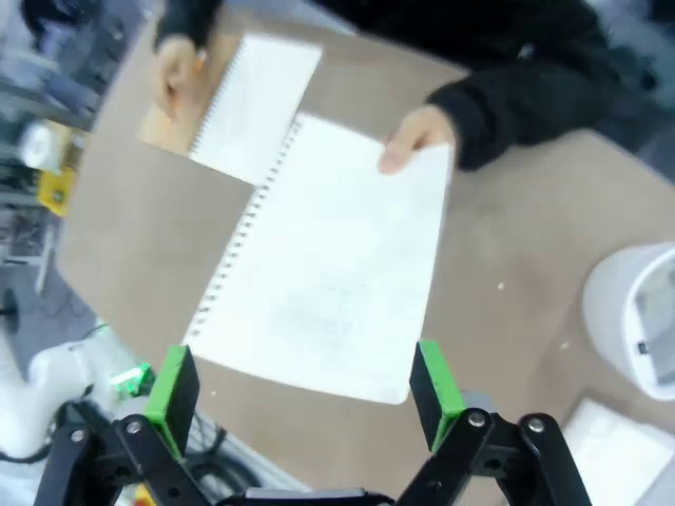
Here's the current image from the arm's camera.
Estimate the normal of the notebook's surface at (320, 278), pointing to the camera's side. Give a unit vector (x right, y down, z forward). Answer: [0.11, -0.53, -0.84]
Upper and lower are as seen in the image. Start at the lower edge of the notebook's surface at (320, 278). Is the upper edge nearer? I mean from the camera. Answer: No.
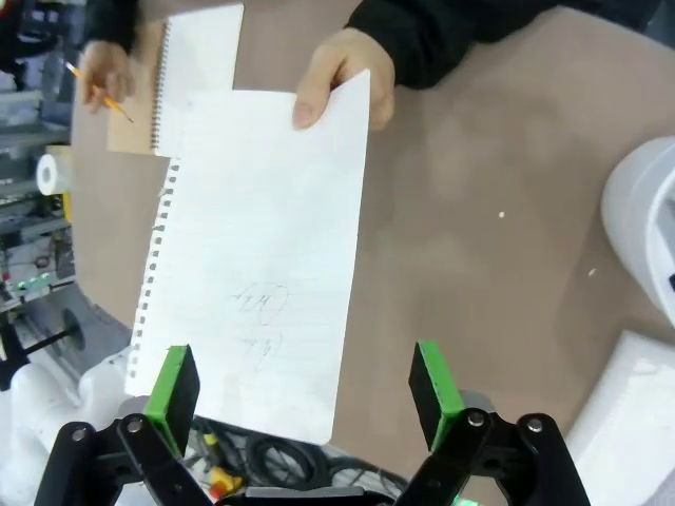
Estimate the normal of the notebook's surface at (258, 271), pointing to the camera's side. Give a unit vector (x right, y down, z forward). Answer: [-0.18, -0.34, -0.92]
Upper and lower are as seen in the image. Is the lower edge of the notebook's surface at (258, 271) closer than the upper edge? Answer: Yes.
